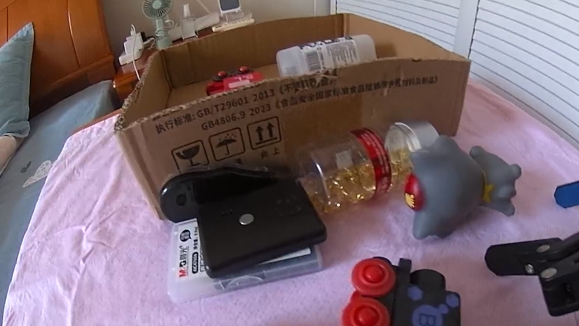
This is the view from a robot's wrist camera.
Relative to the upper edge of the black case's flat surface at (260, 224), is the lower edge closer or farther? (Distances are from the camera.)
Closer
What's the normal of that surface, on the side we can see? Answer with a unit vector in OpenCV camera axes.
x=-0.11, y=-0.78, z=-0.61
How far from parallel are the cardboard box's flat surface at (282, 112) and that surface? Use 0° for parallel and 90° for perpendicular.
87°
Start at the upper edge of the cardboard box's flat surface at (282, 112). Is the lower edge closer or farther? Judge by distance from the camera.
Farther
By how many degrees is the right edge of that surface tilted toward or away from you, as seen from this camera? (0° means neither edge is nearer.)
Away by 17°
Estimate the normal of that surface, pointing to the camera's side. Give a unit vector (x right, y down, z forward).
x=0.30, y=0.52, z=-0.80
